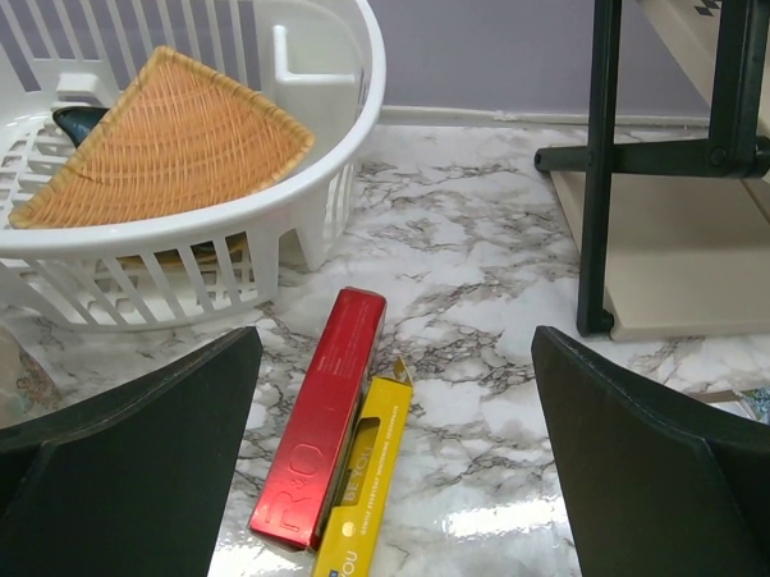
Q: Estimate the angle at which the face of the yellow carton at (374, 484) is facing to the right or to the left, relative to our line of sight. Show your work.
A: Normal (right, down, forward): x=0.08, y=-0.53, z=-0.85
Result: 3 degrees to the right
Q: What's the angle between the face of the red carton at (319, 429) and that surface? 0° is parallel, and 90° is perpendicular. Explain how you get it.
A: Normal (right, down, forward): x=0.08, y=-0.52, z=-0.85
Other normal: x=0.08, y=-0.53, z=-0.85
Result: 1 degree
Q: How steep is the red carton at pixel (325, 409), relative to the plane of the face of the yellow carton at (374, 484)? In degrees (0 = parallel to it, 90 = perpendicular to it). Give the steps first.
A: Ends: lower (281, 545); upper (364, 290)
Axis, upper to lower (right, down, forward): x=-0.24, y=0.82, z=-0.52
Other normal: x=0.08, y=-0.53, z=-0.85
Result: 1 degree
